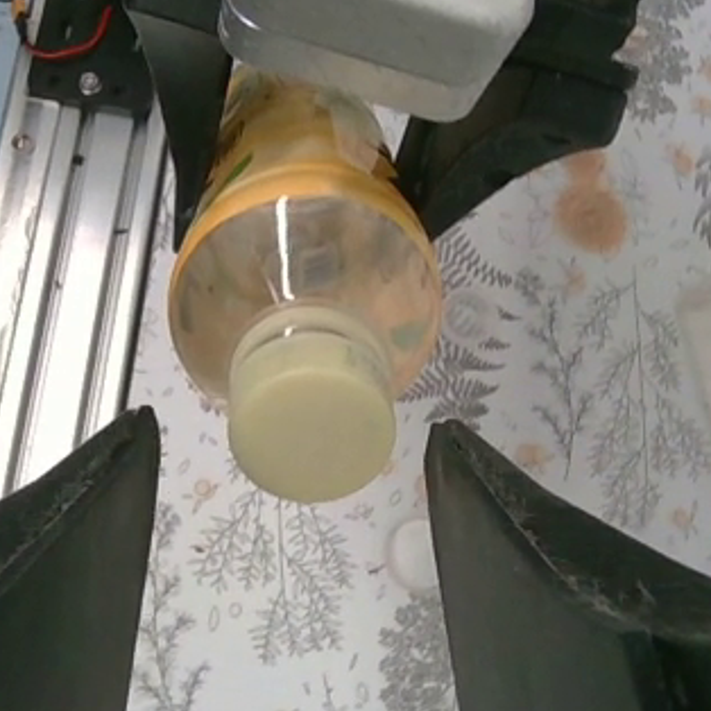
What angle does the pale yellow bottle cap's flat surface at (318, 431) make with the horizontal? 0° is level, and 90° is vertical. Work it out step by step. Normal (right, down, forward): (0.09, 0.45, -0.89)
Up: (0.21, -0.26, -0.94)
Result: 42 degrees.
